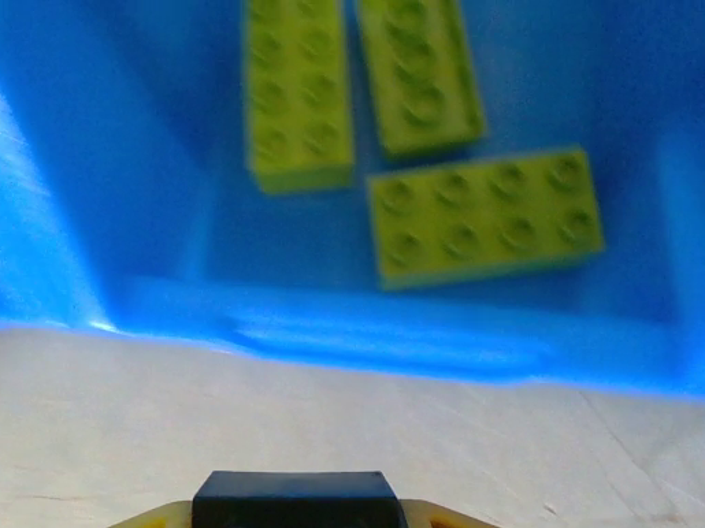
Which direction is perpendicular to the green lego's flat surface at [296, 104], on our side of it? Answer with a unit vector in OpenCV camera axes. [-0.01, -0.26, -0.97]
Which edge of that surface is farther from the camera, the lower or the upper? Upper.
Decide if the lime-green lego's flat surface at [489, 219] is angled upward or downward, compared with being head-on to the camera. Up.
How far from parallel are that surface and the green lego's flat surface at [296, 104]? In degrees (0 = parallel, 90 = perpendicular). 1 degree.
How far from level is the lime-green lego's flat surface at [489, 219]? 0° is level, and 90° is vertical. 3 degrees.
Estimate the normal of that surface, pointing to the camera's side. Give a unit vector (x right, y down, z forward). [-0.03, -0.25, -0.97]
